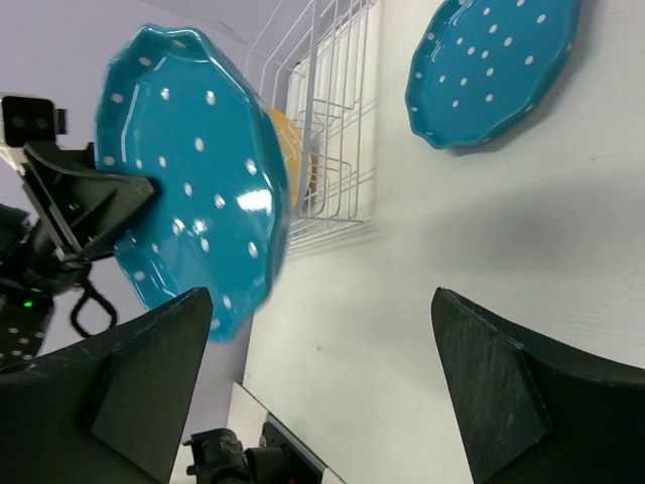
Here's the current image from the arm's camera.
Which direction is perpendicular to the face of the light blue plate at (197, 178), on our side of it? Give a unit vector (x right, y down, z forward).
x=-0.65, y=0.20, z=-0.74

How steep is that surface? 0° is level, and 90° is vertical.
29°.

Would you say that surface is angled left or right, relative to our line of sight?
Left.

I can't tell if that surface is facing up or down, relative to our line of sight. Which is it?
Down.

